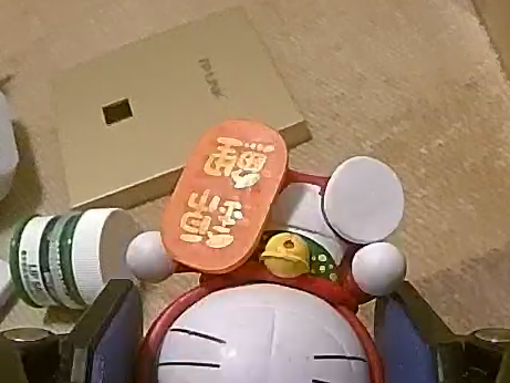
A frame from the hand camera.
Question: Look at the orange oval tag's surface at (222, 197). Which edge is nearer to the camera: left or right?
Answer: Right.

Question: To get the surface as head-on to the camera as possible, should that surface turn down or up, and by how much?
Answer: Turn it down by 26 deg.

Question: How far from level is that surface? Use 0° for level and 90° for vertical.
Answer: 17 deg.

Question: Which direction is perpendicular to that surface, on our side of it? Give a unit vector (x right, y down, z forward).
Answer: [-0.28, -0.42, -0.86]

